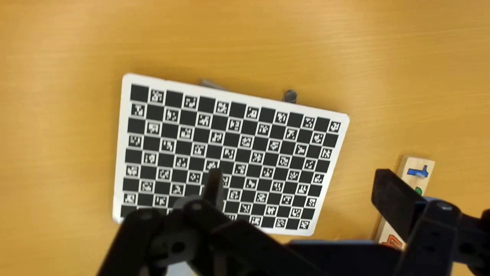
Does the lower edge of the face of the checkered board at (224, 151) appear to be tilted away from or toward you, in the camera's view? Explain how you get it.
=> Normal (right, down, forward): [0.17, 0.32, -0.93]
Result: Away.
